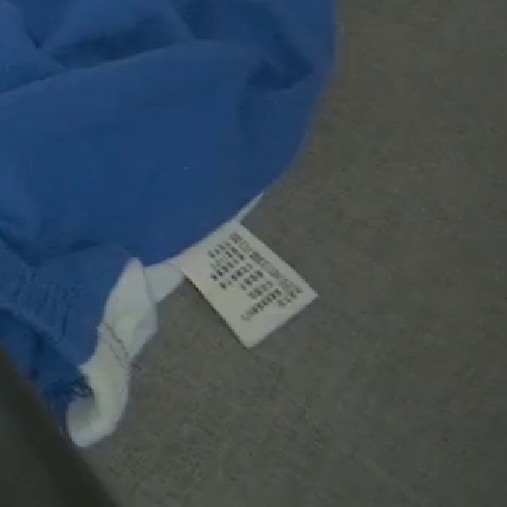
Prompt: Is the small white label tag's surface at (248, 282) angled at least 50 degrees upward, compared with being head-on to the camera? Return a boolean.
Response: False

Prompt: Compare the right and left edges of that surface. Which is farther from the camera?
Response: The right edge

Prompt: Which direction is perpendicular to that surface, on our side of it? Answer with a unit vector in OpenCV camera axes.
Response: [0.36, -0.44, -0.83]

